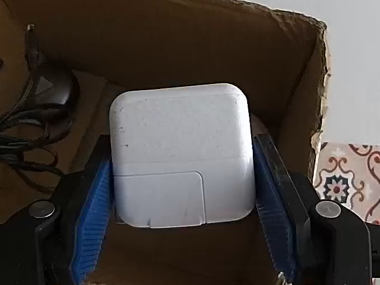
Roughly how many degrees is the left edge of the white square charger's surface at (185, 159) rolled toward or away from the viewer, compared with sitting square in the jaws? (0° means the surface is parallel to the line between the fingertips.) 2 deg away
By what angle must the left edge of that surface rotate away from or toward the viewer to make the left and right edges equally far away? Turn it 2 deg toward the viewer
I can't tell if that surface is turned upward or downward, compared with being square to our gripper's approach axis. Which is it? Up
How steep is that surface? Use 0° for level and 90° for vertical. 13 deg
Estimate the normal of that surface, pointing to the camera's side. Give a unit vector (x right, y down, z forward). (-0.02, -0.03, -1.00)
